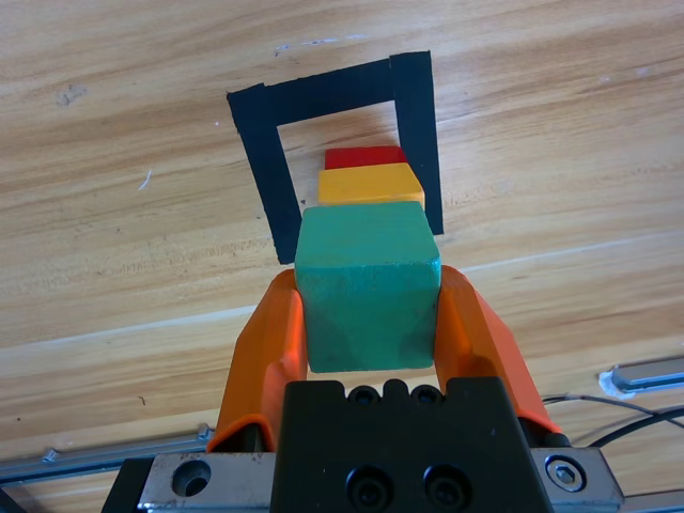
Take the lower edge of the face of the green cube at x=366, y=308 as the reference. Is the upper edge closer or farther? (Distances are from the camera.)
Closer
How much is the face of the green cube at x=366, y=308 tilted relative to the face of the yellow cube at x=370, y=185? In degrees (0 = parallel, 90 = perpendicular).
88°
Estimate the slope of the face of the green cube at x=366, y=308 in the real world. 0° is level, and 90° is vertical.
2°
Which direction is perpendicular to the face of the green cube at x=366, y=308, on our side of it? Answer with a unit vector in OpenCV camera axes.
[-0.01, 0.50, -0.87]
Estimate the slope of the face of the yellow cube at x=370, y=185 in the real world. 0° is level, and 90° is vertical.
89°
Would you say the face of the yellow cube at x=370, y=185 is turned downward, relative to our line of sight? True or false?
False
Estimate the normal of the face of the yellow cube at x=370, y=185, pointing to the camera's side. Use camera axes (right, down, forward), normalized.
[-0.09, -0.84, -0.53]
